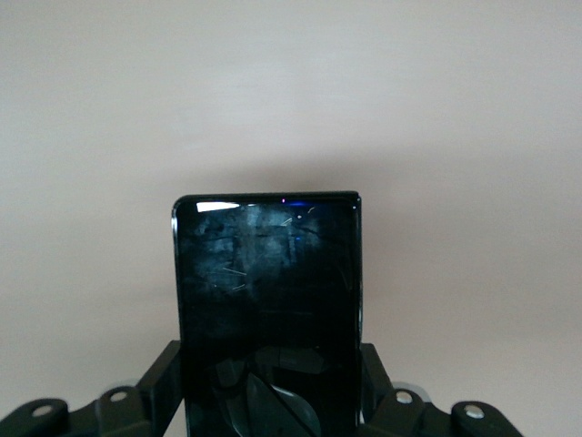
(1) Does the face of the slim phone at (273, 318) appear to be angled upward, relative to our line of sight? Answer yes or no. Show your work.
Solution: Normal (right, down, forward): x=-0.07, y=0.08, z=-0.99
Result: no
